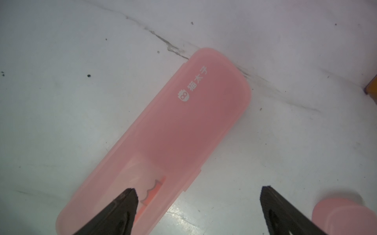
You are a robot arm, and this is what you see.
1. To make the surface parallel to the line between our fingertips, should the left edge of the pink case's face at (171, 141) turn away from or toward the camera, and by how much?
turn it away from the camera by 7°
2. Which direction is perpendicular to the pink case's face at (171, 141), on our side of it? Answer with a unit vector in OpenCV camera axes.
[0.08, -0.01, -1.00]
